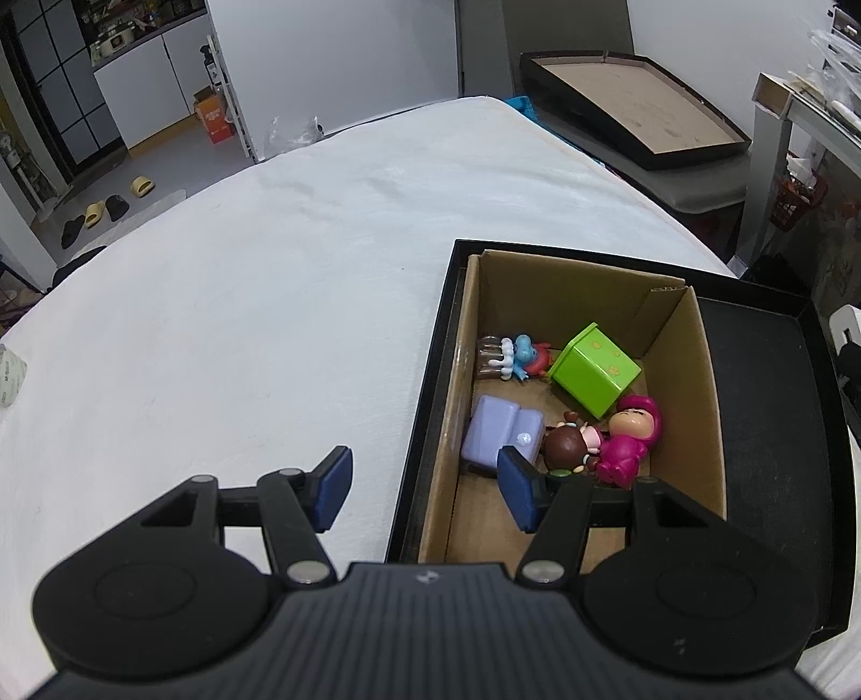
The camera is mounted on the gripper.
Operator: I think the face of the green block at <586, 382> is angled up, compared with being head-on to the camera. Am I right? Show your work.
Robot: Normal (right, down, forward): (-0.69, 0.16, -0.70)
Result: No.
